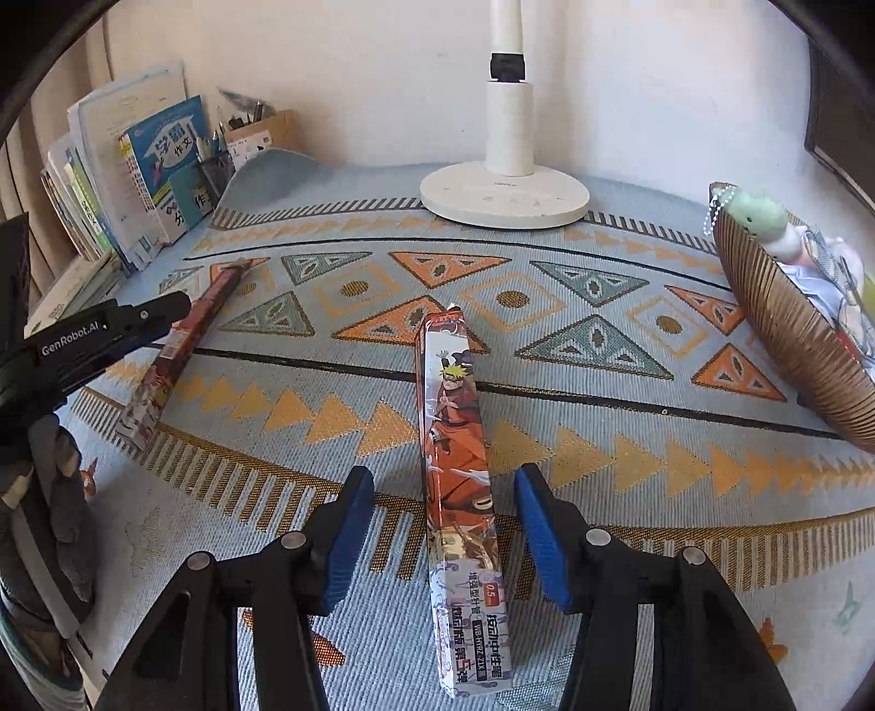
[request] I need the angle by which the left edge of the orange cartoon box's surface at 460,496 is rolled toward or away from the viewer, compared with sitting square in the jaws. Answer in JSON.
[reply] {"direction": "away", "degrees": 2}
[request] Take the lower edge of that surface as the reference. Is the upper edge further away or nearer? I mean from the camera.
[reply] Further away.
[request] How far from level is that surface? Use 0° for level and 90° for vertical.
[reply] 3 degrees.
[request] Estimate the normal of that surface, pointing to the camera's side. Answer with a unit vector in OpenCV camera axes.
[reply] (-0.03, -0.67, -0.74)
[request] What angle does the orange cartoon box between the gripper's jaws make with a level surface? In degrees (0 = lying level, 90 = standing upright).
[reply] 0 degrees.
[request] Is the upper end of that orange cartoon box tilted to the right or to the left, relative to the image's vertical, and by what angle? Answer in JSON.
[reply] {"direction": "left", "degrees": 6}
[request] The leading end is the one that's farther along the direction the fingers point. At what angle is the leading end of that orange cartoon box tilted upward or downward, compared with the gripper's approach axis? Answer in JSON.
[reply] {"direction": "up", "degrees": 39}
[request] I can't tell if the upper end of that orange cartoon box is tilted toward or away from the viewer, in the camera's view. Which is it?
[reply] Away.
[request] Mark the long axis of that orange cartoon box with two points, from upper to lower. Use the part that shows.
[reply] 437,308 and 478,695
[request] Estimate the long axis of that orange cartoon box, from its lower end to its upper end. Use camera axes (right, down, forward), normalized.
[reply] (-0.07, -0.74, 0.67)
